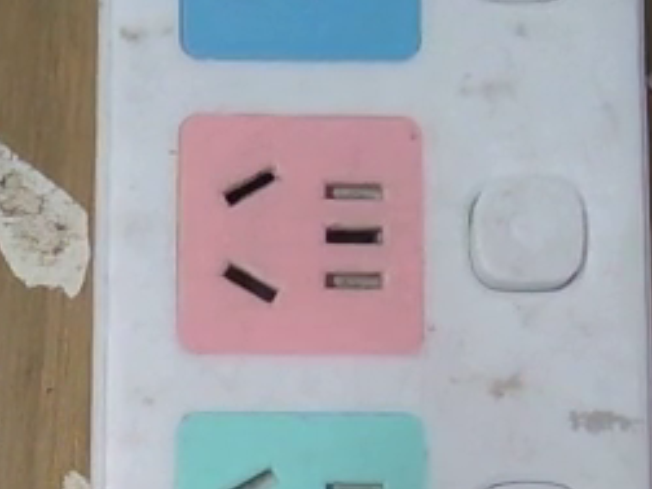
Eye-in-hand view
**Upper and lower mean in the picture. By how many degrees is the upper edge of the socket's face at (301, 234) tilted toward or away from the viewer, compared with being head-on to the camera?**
20° away

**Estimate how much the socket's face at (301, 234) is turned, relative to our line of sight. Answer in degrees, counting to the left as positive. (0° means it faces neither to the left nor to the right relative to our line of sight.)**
-3

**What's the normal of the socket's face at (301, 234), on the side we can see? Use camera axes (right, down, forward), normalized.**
(0.08, -0.33, -0.94)

